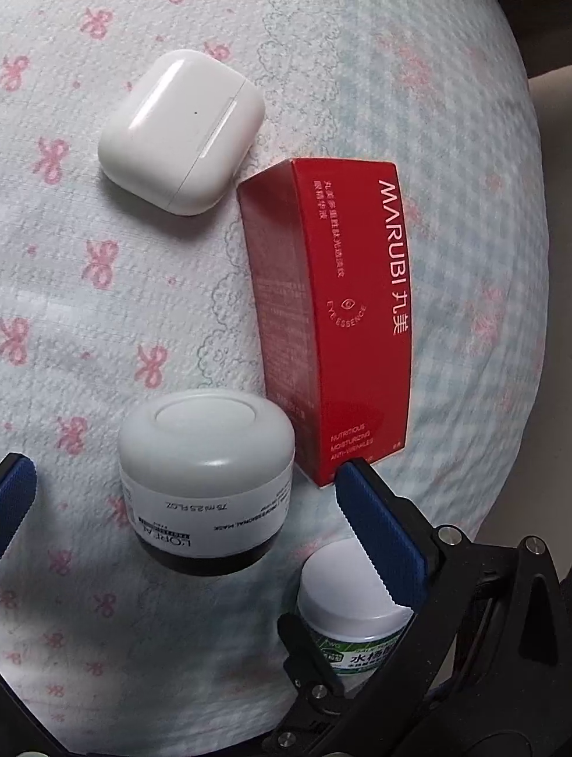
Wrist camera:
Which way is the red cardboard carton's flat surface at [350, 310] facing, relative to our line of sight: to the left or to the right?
right

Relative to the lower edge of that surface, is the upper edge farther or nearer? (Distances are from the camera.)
nearer

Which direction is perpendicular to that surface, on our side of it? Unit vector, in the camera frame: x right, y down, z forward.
x=0.44, y=0.29, z=-0.85

